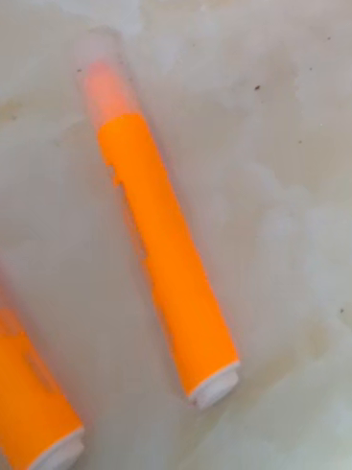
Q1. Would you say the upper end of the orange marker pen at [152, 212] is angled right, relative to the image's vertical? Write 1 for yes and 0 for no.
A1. 0

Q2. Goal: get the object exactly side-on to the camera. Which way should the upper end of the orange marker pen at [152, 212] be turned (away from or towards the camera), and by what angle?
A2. Turn it 22 degrees towards the camera.

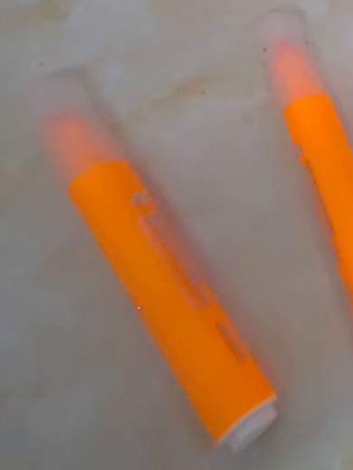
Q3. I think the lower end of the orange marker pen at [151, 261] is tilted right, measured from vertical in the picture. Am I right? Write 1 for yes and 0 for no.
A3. 1

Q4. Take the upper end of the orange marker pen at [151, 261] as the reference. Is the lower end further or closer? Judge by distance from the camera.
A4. Closer.

